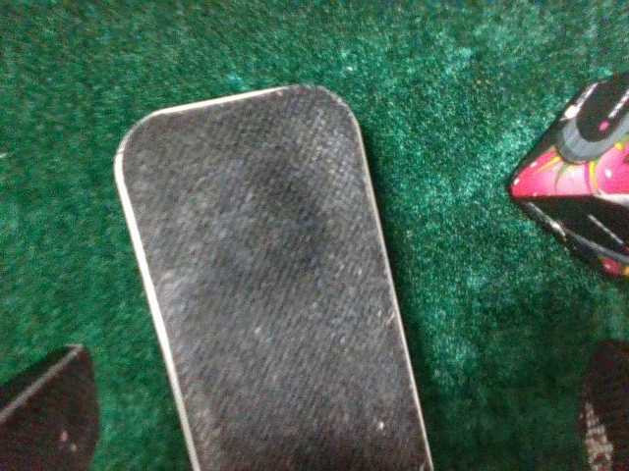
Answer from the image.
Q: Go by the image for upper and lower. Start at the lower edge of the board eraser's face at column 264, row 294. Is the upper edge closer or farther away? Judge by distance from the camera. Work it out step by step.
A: Normal (right, down, forward): [0.10, 0.08, -0.99]
Result: closer
